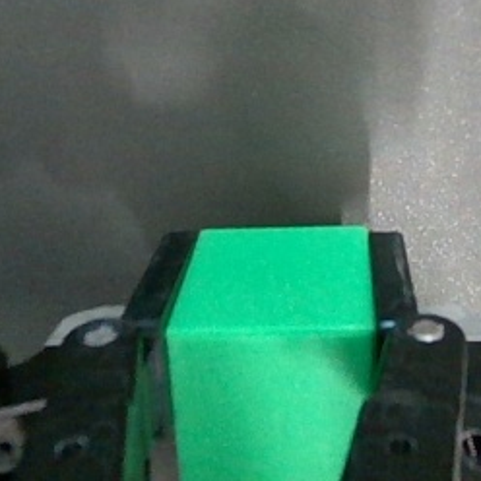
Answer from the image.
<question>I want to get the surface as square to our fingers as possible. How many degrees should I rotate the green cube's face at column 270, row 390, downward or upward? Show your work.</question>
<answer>Normal (right, down, forward): [-0.10, 0.46, -0.88]
Fingers: [0.12, -0.36, 0.93]
Result: turn it up by 6°</answer>
